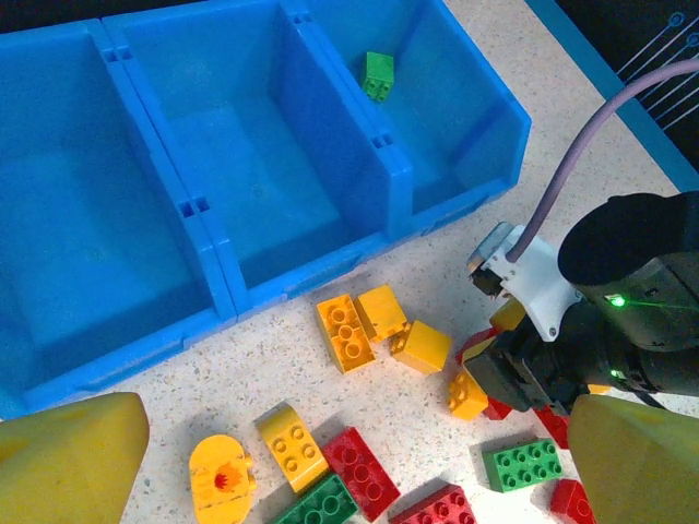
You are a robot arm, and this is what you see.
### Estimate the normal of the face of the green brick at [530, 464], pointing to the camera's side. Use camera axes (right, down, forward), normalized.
(0.23, -0.44, -0.87)

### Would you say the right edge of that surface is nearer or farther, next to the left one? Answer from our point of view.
Farther

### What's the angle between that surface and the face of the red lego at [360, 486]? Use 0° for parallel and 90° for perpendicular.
5°

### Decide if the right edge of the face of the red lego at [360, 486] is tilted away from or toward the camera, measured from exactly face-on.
Away

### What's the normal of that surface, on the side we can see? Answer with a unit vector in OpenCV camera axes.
(0.15, -0.42, -0.90)

